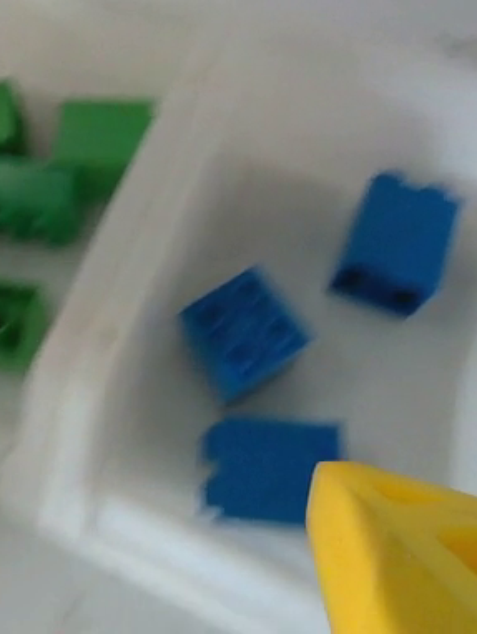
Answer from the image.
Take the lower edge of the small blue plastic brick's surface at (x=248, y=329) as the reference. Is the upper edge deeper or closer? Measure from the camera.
deeper
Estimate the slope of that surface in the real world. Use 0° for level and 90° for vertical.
2 deg
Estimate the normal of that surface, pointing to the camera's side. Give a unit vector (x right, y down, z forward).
[0.08, -0.27, -0.96]
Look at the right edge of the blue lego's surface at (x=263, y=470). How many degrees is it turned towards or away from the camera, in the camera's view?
away by 6 deg
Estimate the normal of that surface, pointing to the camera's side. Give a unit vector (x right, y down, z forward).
[0.07, -0.27, -0.96]
